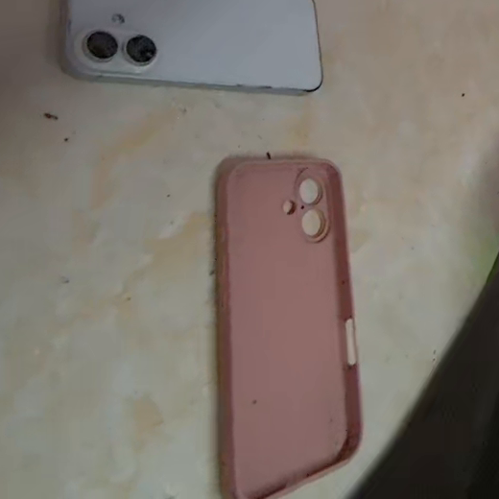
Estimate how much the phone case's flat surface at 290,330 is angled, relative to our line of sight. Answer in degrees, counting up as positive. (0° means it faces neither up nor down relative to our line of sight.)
12
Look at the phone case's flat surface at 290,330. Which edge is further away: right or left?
right
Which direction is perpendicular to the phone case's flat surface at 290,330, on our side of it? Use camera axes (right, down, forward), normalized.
[0.59, -0.21, -0.78]
